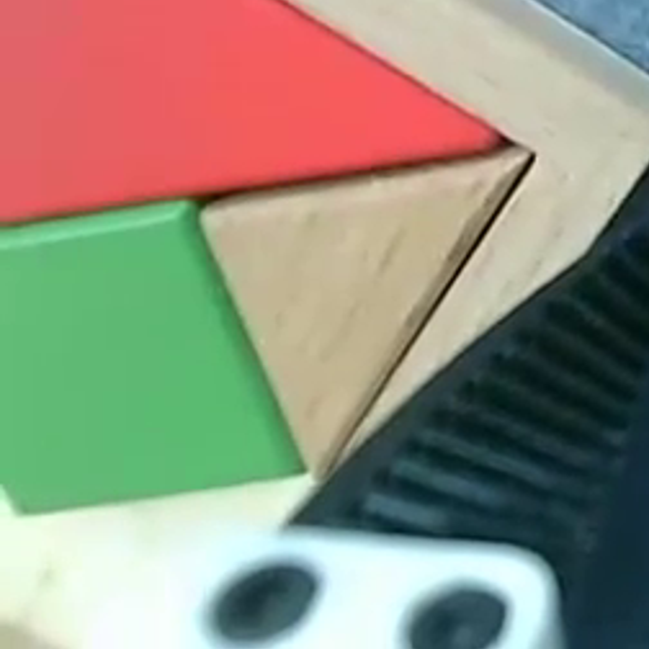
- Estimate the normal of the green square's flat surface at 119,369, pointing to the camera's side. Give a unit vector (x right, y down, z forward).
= [-0.40, 0.53, -0.74]
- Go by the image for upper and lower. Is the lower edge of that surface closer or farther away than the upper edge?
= farther away
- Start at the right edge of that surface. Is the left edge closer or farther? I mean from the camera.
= farther
